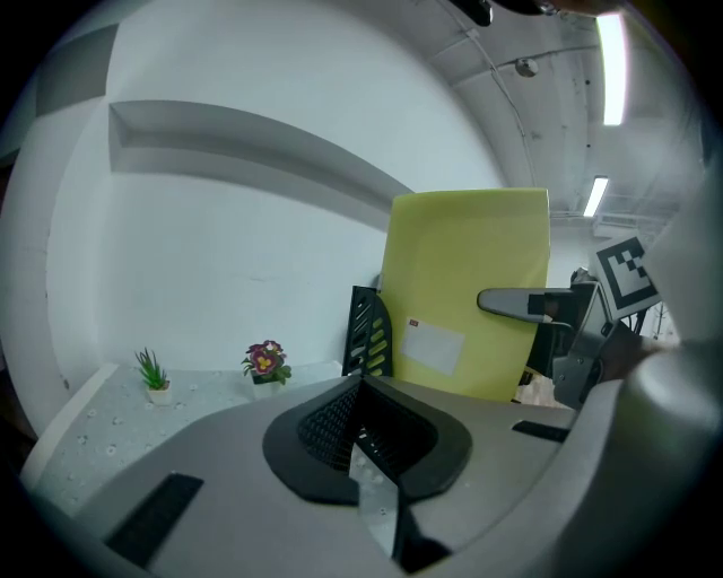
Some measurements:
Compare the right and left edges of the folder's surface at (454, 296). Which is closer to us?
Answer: right
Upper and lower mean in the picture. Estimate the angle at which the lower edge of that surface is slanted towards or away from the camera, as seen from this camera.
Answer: towards by 5 deg
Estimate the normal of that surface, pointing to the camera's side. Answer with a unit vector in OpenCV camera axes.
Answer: (-0.70, -0.12, -0.71)
